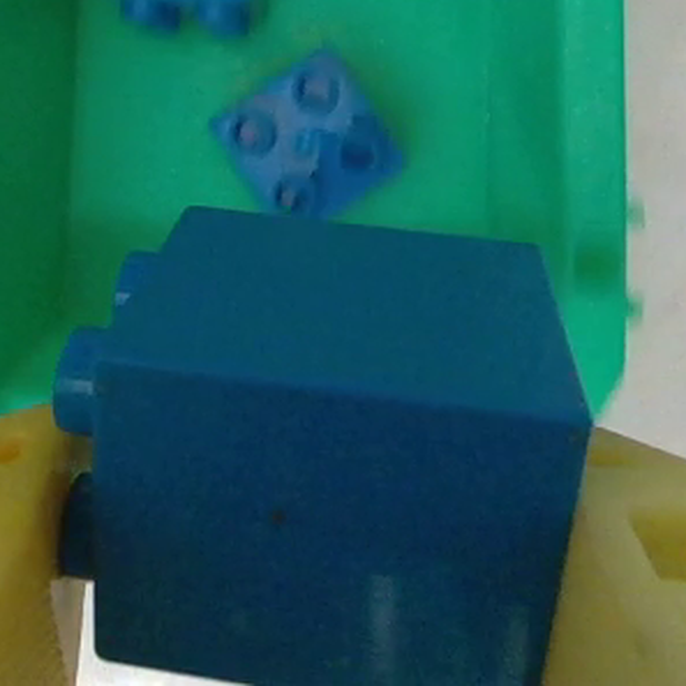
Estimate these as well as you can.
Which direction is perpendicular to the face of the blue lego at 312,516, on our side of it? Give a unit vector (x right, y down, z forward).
x=-0.05, y=0.50, z=-0.86
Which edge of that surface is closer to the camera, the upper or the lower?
Upper
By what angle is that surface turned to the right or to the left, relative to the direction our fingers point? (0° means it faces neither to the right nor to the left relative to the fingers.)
6° left
